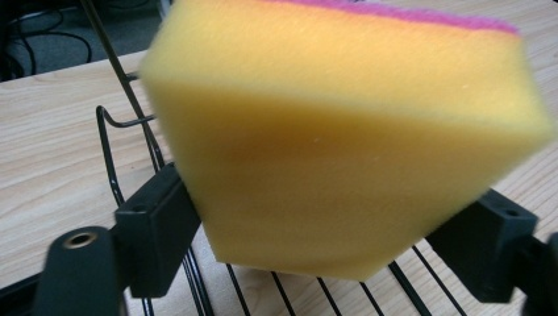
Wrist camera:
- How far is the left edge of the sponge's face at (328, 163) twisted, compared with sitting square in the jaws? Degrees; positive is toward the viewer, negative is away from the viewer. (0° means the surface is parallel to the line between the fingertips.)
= -7
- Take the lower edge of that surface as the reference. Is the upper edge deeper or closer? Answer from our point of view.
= closer
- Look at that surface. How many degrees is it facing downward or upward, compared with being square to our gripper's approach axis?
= down by 36°
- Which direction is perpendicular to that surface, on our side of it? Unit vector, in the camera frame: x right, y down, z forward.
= (-0.12, 0.80, -0.58)
